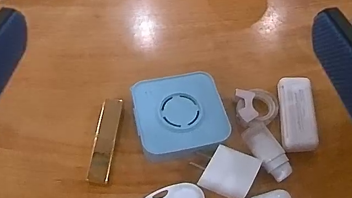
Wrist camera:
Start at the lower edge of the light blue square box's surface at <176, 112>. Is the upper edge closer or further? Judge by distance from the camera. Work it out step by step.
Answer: Normal (right, down, forward): (0.05, -0.43, -0.90)
Result: further
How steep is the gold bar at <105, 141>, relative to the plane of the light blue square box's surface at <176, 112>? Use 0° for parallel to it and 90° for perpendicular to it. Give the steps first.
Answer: Ends: lower <96, 186>; upper <114, 97>
Axis, upper to lower (right, down, forward): (-0.07, 0.88, -0.47)
Other normal: (0.05, -0.43, -0.90)
Result: 2 degrees
